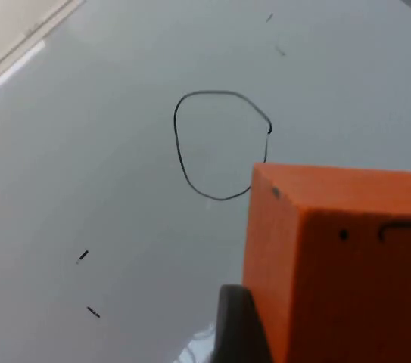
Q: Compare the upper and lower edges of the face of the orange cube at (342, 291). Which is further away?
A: The lower edge
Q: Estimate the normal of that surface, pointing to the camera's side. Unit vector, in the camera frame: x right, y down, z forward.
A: (-0.05, 0.14, -0.99)
